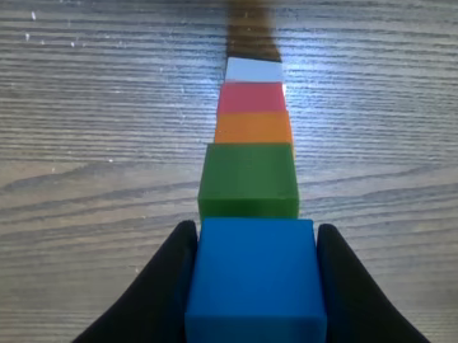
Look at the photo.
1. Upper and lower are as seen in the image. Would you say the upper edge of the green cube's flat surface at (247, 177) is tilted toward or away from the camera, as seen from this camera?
away
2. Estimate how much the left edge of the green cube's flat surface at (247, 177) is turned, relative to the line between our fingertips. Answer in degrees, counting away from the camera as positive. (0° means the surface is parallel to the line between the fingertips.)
1
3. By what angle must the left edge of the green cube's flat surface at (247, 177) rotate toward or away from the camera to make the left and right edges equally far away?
turn it toward the camera by 1°
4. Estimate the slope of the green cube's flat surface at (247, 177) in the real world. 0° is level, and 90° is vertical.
89°
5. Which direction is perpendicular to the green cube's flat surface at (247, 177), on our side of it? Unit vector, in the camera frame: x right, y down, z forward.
[-0.04, -0.80, -0.59]
